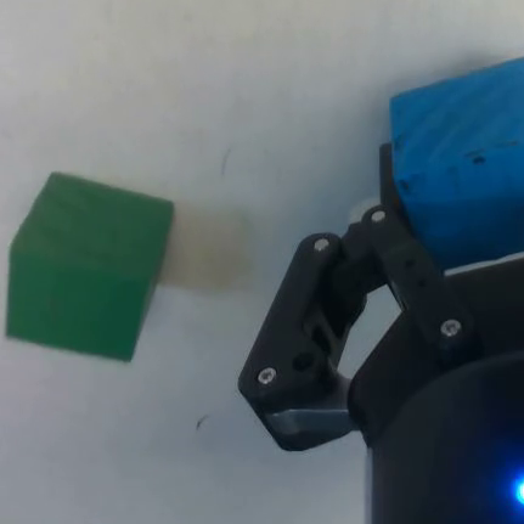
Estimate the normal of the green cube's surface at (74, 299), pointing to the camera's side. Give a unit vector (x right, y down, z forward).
(-0.09, 0.64, -0.76)

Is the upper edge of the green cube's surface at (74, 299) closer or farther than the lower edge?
closer

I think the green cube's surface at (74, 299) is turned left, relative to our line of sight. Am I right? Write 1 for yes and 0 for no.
1

